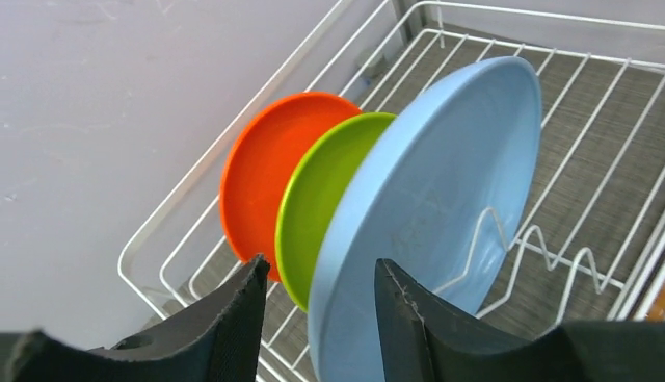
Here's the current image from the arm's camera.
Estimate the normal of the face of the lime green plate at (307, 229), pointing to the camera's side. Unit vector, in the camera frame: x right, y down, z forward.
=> x=0.68, y=0.18, z=-0.71
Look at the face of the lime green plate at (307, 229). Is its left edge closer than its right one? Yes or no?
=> Yes.
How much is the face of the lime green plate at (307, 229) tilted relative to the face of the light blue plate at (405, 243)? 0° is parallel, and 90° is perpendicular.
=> 10°.
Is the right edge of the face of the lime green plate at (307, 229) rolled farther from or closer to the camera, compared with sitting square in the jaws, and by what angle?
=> 42° farther.
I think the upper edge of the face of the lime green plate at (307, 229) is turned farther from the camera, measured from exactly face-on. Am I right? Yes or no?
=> No.
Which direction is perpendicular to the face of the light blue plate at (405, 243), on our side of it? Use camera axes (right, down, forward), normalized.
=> x=0.74, y=0.30, z=-0.60
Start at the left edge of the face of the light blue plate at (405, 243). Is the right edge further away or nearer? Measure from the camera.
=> Further away.
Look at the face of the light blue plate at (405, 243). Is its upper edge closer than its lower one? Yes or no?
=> Yes.
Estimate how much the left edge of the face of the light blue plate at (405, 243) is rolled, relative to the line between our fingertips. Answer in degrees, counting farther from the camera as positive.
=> -47
